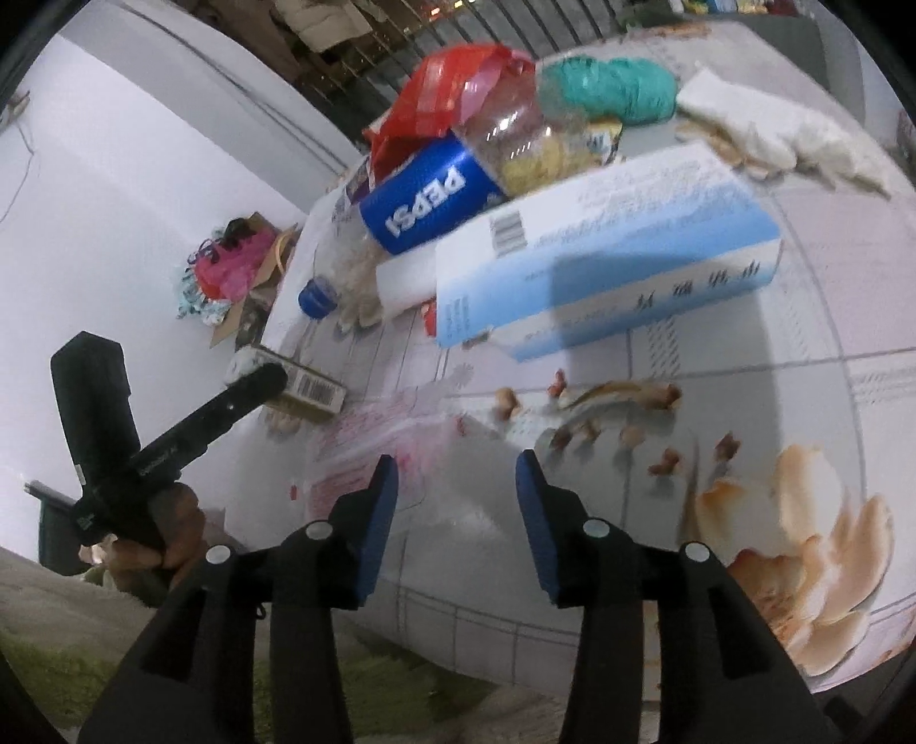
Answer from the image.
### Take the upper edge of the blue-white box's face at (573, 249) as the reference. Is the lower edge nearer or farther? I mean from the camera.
nearer

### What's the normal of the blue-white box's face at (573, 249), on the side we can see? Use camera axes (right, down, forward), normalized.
[-0.53, -0.33, -0.78]

